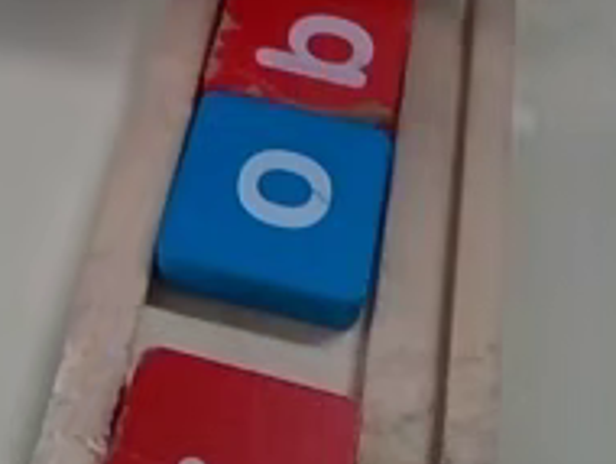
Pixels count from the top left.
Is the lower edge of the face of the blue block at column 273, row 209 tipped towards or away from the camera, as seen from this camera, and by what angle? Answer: 31° towards the camera
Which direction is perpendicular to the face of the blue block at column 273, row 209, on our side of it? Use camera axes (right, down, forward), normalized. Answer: x=0.09, y=-0.50, z=-0.86
